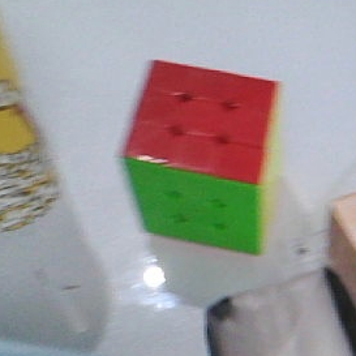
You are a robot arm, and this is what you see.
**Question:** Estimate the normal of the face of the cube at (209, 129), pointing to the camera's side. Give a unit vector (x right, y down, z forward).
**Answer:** (-0.10, -0.60, -0.79)

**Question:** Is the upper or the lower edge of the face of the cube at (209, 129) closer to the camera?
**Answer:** Lower

